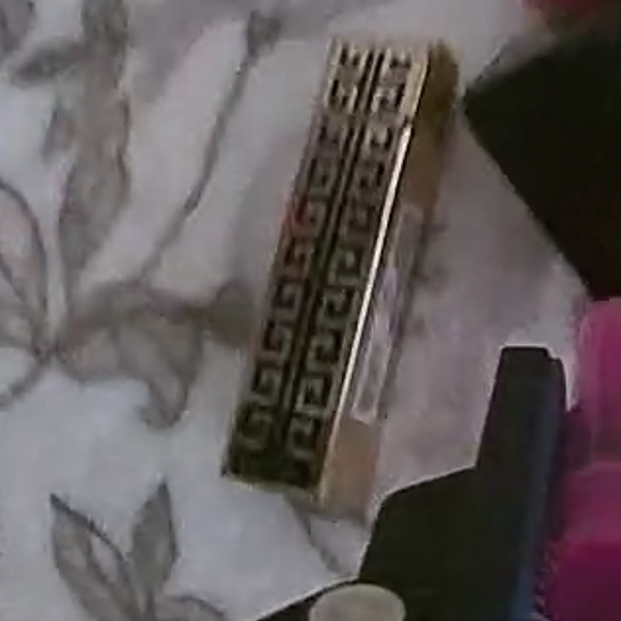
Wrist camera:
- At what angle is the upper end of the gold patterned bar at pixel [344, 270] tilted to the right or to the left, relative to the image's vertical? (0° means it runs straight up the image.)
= 13 degrees to the right
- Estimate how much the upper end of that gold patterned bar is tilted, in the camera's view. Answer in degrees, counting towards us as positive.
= -11
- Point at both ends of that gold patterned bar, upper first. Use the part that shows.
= [400, 33] and [293, 507]
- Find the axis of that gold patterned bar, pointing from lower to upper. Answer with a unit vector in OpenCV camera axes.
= x=0.23, y=-0.96, z=0.15
